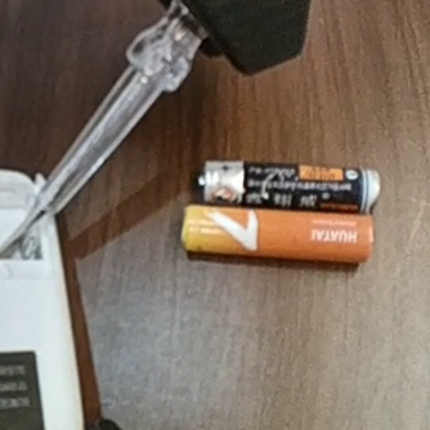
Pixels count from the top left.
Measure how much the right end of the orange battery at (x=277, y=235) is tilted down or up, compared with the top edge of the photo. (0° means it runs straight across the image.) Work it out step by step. Ends: right (x=372, y=241); left (x=182, y=228)
Result: 4° down
